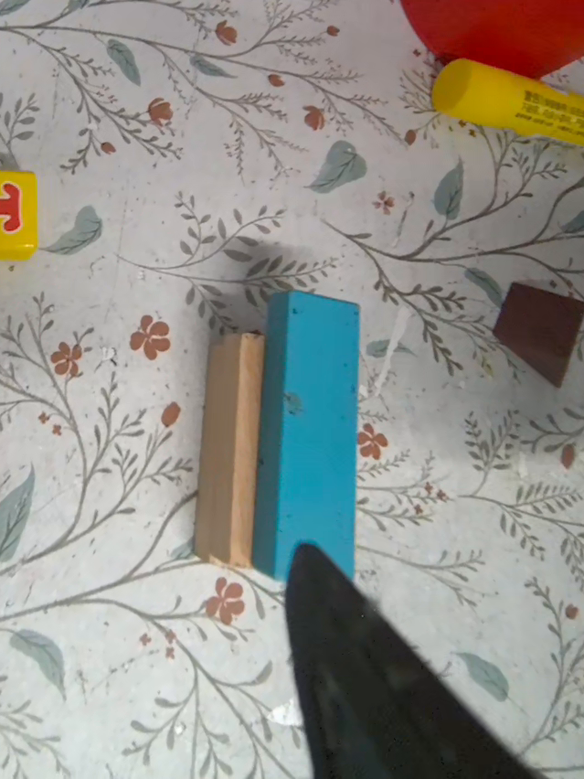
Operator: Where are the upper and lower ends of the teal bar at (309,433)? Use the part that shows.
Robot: (318,294) and (298,586)
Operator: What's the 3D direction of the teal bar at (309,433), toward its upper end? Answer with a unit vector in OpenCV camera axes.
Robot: x=0.12, y=-0.99, z=0.10
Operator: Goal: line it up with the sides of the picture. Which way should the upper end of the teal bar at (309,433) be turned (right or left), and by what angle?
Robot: turn it 4° left
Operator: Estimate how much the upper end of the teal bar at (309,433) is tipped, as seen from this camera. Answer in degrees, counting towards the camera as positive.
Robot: -3
